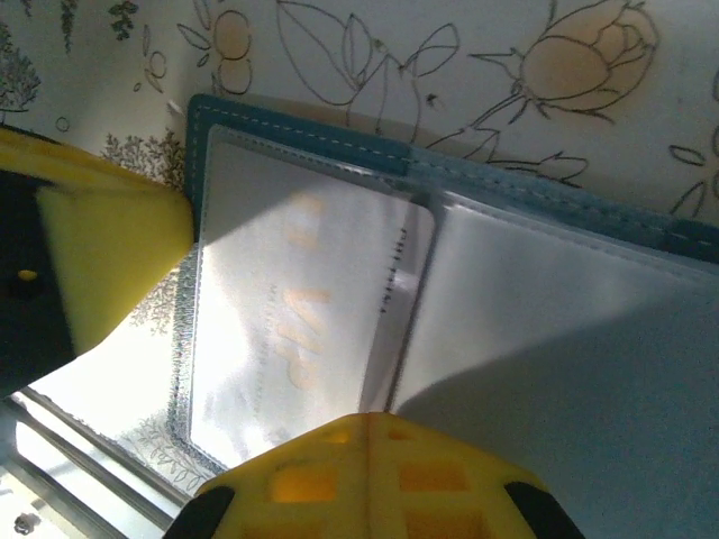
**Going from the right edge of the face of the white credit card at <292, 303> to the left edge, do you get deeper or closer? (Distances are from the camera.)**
Deeper

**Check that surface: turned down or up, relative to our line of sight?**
Down

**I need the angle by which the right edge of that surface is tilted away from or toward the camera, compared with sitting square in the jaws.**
29 degrees toward the camera

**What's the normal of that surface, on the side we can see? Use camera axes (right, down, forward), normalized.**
(-0.49, 0.23, -0.84)

